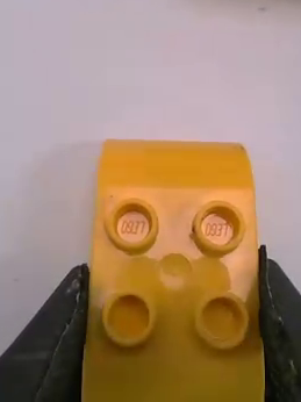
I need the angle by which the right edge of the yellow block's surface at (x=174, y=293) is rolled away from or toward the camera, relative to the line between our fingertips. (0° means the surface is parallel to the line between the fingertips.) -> Toward by 1°
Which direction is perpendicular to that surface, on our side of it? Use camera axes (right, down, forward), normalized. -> (-0.03, -0.17, -0.98)
